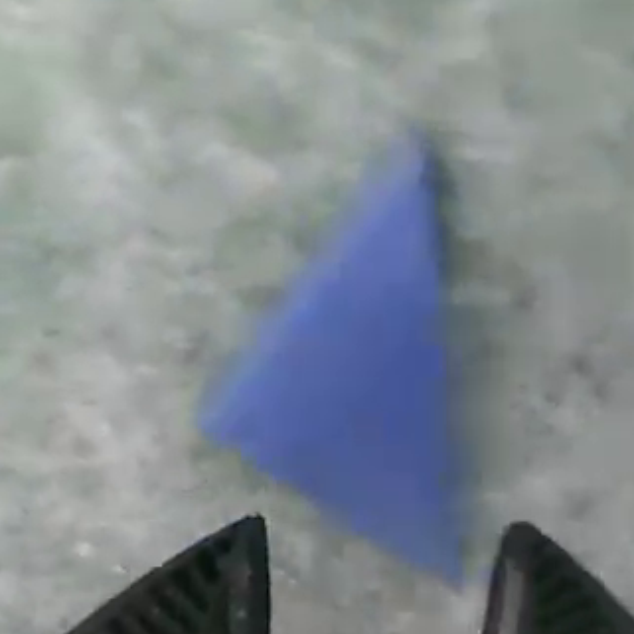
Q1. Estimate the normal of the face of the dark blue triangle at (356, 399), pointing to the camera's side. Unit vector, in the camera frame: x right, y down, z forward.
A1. x=-0.05, y=0.35, z=-0.94

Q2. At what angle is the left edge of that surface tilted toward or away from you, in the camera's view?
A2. 1° away from me

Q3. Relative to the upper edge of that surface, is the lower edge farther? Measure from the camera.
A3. yes

